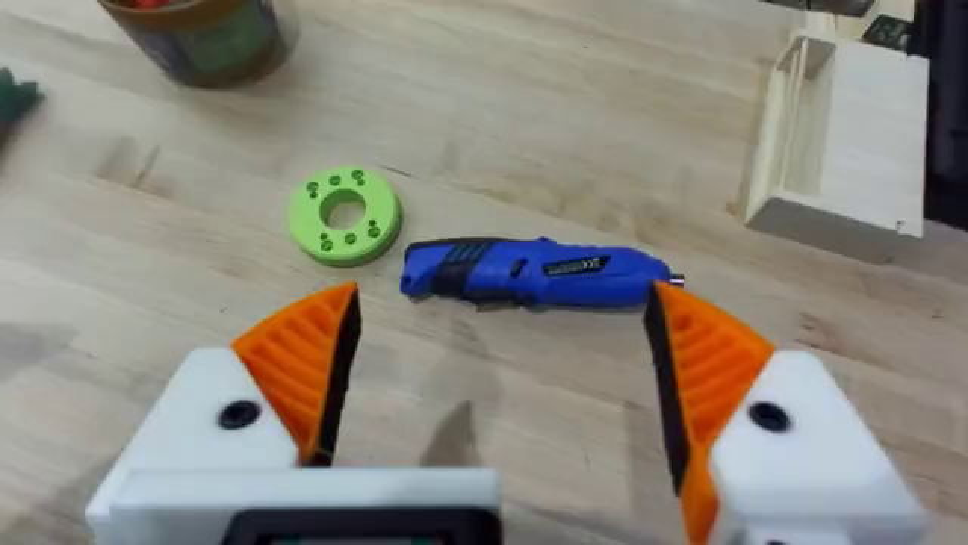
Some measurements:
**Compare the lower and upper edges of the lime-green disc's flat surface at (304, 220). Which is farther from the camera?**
The upper edge

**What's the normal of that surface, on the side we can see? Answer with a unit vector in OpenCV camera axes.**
[0.00, -0.37, -0.93]

